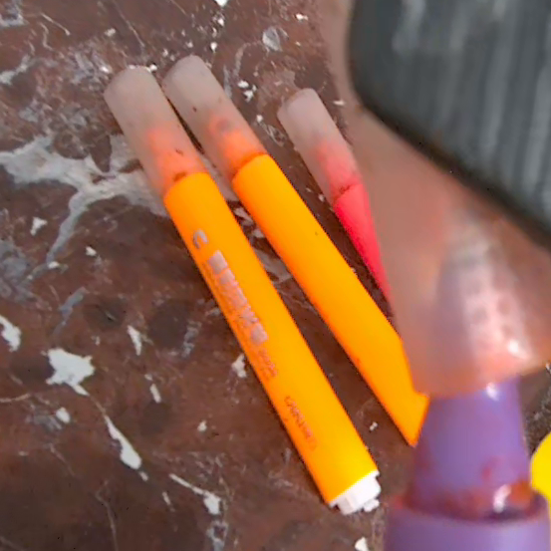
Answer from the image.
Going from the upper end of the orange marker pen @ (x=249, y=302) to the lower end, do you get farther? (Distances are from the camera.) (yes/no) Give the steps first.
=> Ends: lower (x=365, y=511); upper (x=121, y=71)
Axis, upper to lower (right, down, forward): [0.48, 0.83, -0.30]
Result: No.
